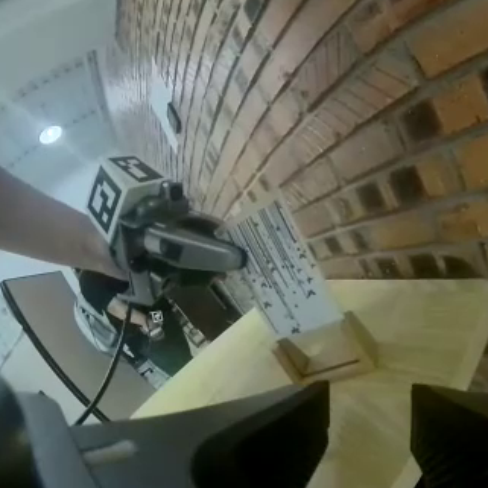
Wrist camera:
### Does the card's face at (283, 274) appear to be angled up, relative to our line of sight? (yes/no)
No

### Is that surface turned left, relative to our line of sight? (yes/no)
Yes

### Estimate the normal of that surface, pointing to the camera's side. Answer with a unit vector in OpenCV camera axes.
(-0.59, 0.17, -0.79)

